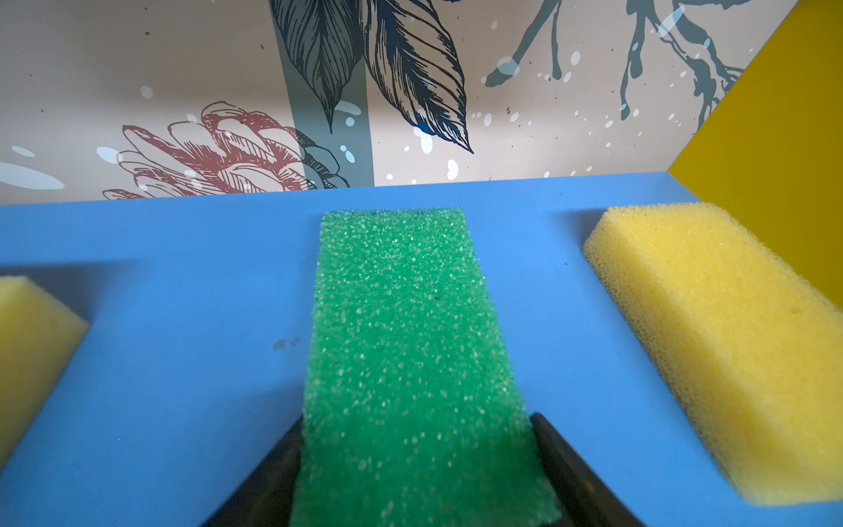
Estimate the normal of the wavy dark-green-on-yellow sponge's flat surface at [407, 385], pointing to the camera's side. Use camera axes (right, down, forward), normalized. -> x=0.09, y=-0.67, z=-0.74
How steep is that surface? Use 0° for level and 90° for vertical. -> 2°
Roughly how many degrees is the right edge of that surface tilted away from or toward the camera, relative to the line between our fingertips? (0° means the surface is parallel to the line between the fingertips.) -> Away by 4°
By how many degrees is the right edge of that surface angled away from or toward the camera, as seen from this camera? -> Away by 3°
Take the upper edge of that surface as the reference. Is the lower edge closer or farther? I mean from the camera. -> Closer
